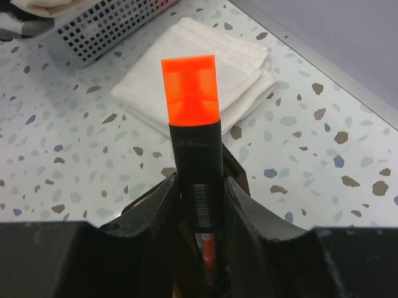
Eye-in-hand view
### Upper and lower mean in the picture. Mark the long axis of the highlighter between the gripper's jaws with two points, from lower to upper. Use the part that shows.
column 205, row 233 and column 188, row 57

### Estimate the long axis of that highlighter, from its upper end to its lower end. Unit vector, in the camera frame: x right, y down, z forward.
x=0.09, y=0.94, z=0.33

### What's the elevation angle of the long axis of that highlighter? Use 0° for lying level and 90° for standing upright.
43°

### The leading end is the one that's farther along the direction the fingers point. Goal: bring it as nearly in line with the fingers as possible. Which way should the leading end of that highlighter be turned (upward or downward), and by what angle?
turn it 60° down

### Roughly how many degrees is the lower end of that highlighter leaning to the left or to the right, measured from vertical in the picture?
6° right

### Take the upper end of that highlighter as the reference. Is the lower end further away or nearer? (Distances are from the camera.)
further away

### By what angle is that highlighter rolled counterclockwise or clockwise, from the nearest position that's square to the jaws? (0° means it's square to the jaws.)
6° CCW

